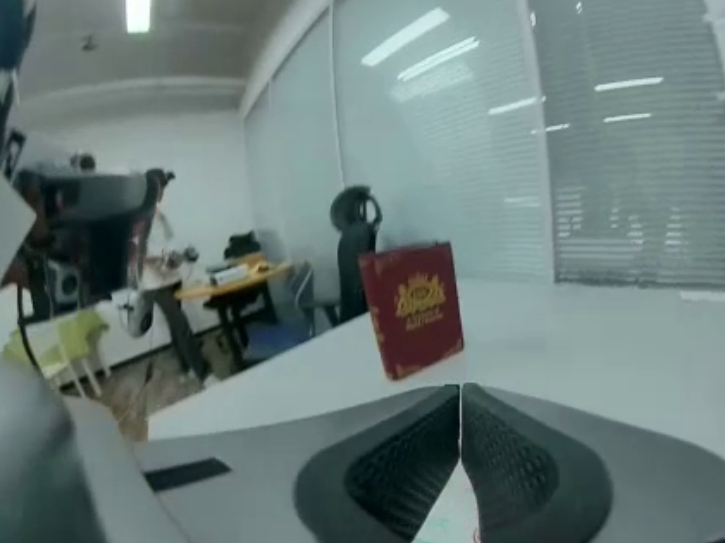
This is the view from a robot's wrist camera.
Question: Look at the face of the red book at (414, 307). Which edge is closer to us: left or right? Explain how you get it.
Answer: Normal (right, down, forward): x=0.22, y=0.11, z=-0.97
Result: left

